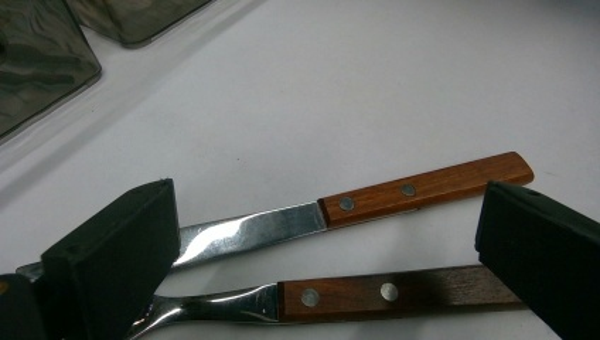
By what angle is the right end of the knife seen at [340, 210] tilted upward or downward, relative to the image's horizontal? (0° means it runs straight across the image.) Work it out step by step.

Ends: right [529, 164]; left [170, 252]
Result: 14° up.

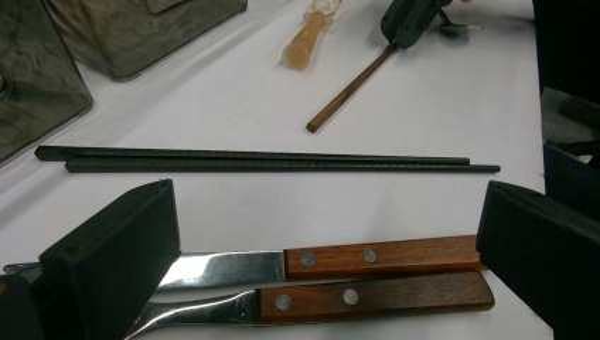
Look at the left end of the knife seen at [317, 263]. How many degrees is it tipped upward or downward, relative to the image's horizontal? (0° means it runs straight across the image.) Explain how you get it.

Ends: left [159, 274]; right [479, 250]
Result: 4° down.

